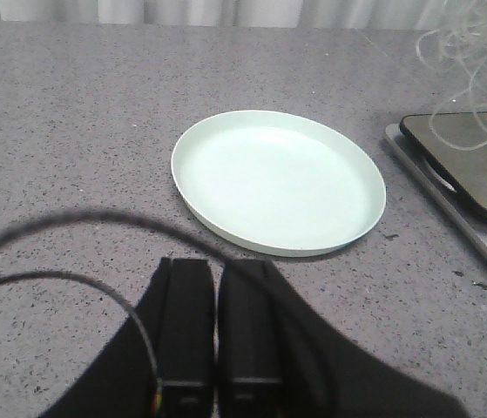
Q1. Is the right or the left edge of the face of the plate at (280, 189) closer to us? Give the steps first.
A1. Normal (right, down, forward): (0.12, -0.71, -0.69)
Result: the left edge

